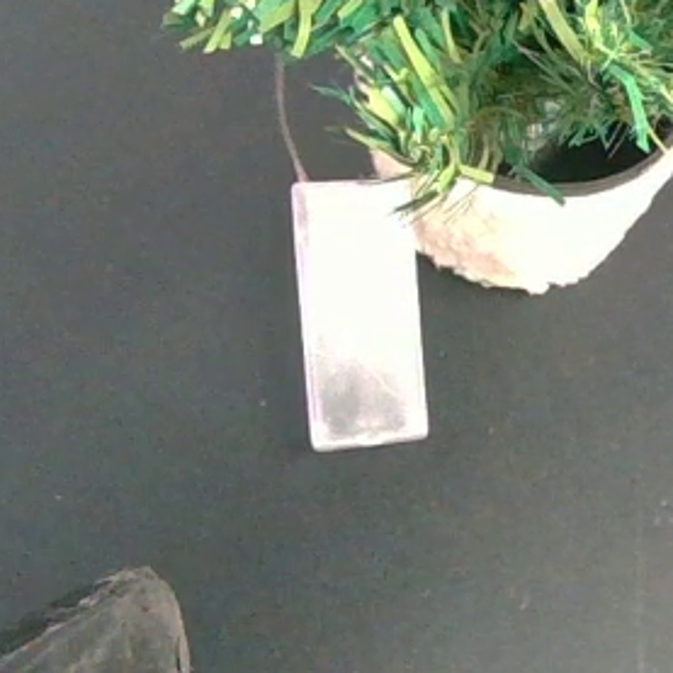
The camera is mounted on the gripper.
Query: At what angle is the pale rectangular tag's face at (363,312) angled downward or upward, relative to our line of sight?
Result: 7° up
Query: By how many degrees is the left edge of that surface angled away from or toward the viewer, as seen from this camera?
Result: 7° toward
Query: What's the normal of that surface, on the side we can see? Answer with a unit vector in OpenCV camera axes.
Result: [0.10, -0.10, -0.99]
